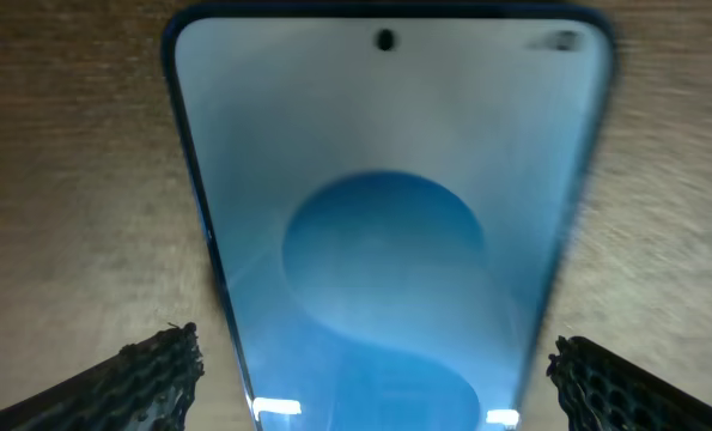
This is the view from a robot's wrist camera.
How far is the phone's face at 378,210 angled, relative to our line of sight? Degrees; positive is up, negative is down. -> -28
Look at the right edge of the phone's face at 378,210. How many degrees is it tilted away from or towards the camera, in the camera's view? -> 3 degrees towards
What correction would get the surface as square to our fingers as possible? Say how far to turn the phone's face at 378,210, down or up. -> turn it 3 degrees up
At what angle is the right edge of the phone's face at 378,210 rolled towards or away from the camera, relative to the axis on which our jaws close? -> 2 degrees towards
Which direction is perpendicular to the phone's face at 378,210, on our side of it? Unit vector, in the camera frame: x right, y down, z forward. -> x=-0.10, y=0.48, z=-0.87
